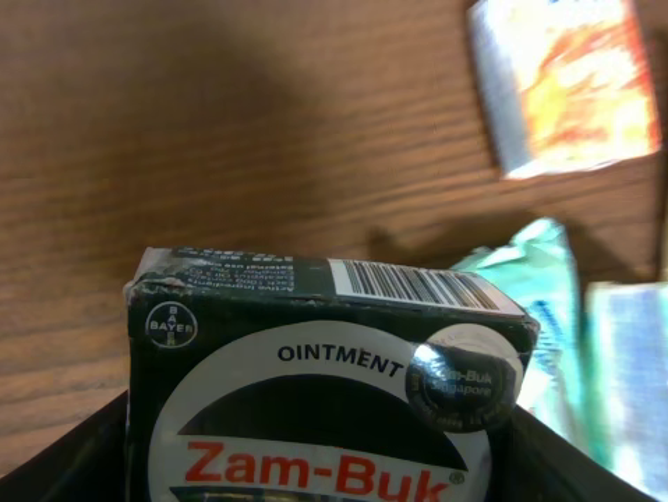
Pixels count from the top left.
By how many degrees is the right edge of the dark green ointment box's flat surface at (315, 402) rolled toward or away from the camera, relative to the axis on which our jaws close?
3 degrees away from the camera

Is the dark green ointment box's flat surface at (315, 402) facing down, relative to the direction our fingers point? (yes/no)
No

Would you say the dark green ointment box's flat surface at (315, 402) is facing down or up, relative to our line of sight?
Down

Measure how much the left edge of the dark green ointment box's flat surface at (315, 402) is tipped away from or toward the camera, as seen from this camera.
5 degrees toward the camera

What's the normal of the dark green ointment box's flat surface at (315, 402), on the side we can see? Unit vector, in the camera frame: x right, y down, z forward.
[0.12, 0.19, -0.97]

